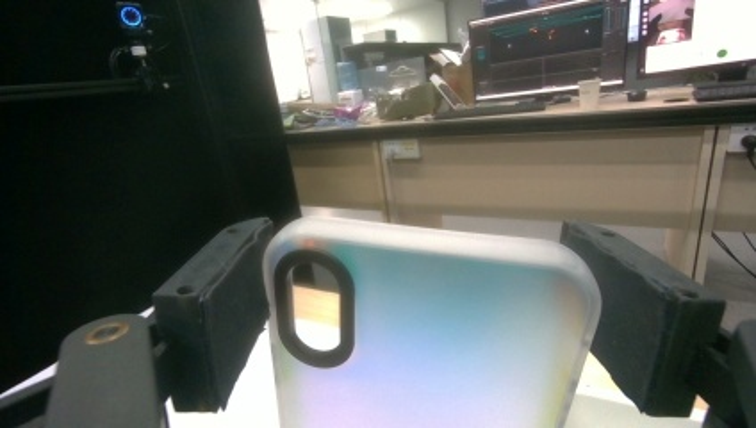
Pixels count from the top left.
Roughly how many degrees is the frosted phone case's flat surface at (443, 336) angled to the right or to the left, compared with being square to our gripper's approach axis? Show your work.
Normal (right, down, forward): [-0.16, 0.29, -0.94]
Fingers: [0.00, -0.29, 0.96]
Result: 9° left.

